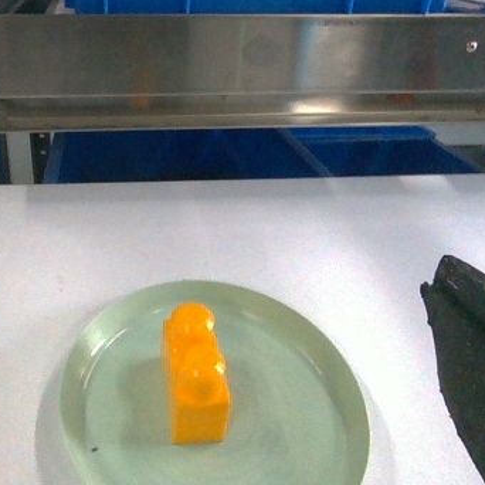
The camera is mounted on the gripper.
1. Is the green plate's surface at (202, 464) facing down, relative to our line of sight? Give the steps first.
Normal (right, down, forward): x=0.12, y=-0.76, z=-0.64
Result: No
